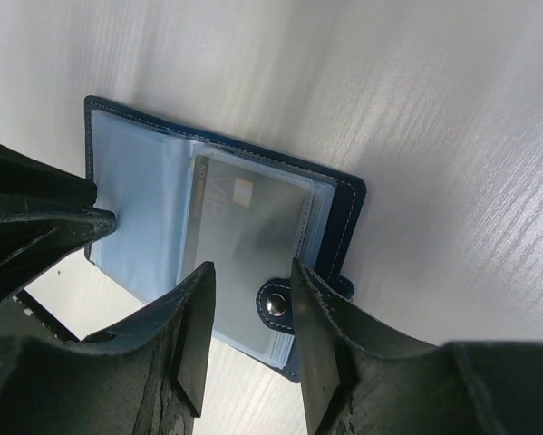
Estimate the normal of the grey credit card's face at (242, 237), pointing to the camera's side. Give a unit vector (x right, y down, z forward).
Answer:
x=-0.43, y=0.24, z=-0.87
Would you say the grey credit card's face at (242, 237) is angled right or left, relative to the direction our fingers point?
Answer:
left
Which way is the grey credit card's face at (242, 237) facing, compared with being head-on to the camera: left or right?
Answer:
left
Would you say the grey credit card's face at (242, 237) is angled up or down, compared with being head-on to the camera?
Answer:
down
